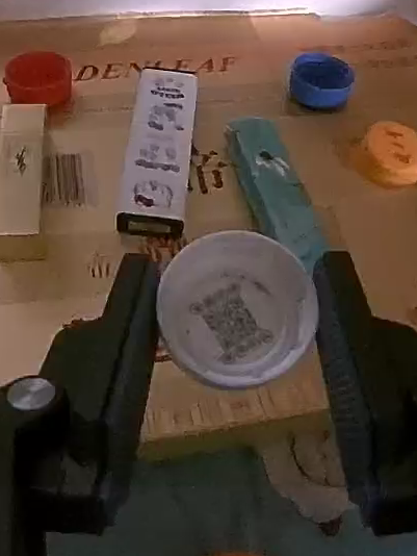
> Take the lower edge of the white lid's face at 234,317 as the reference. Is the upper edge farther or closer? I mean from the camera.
farther
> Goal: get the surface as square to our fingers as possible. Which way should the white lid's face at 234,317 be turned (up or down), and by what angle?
turn it down by 45 deg
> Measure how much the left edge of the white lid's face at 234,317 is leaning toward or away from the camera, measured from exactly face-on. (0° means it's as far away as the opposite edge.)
toward by 2 deg
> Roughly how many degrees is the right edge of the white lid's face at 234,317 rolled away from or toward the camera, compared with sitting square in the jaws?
away by 2 deg
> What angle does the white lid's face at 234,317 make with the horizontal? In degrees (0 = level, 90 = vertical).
18 deg
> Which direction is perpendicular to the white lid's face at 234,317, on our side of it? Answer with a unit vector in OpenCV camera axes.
x=0.00, y=-0.24, z=-0.97
